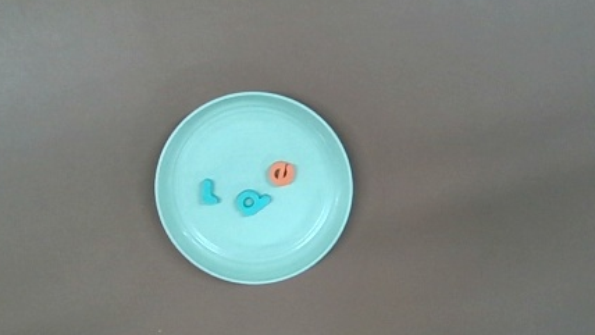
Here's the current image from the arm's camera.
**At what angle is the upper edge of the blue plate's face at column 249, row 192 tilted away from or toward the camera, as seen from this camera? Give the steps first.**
Normal (right, down, forward): x=0.07, y=0.18, z=-0.98
Result: toward by 13°

